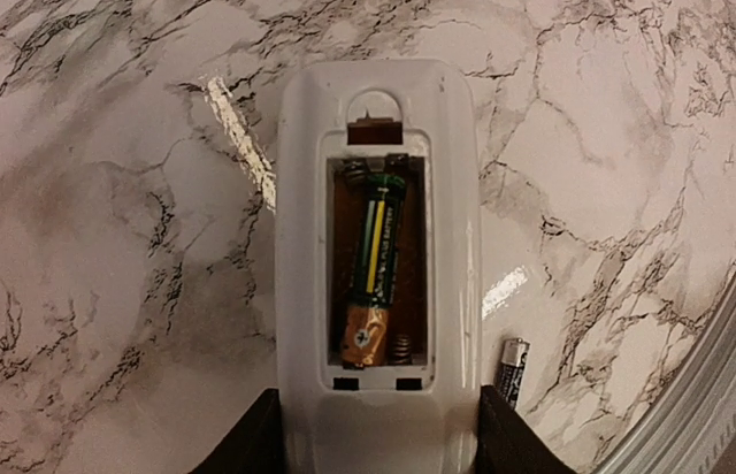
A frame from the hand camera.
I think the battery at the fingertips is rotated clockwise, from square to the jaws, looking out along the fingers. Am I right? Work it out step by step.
Ends: upper (x=387, y=174); lower (x=361, y=368)
Axis, lower to upper (right, down, forward): x=0.13, y=-0.99, z=0.08
Fingers: x=0.02, y=-0.48, z=0.88
Result: yes
